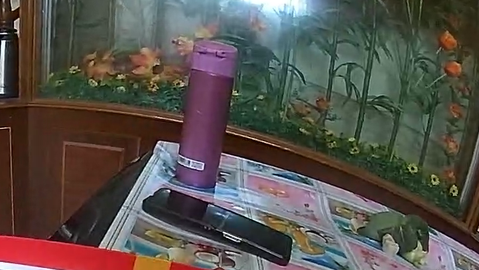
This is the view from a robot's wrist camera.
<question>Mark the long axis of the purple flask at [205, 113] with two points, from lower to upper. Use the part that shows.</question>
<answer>[195, 187] and [213, 40]</answer>
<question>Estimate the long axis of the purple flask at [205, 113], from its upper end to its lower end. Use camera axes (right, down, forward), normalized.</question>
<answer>x=-0.21, y=0.97, z=0.13</answer>
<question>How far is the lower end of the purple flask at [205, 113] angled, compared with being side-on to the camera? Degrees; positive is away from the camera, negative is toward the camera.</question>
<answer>6</answer>
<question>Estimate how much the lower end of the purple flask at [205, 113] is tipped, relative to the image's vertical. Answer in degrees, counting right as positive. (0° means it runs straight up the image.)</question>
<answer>-7</answer>
